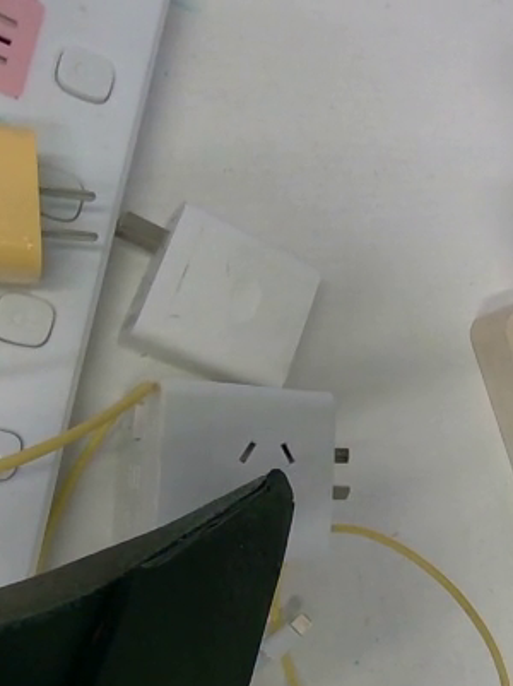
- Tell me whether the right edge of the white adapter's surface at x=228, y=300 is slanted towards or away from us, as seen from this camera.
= Away from us
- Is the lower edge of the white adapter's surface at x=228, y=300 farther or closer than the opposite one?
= Closer
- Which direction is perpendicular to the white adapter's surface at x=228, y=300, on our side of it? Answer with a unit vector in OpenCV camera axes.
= [0.35, -0.13, -0.93]
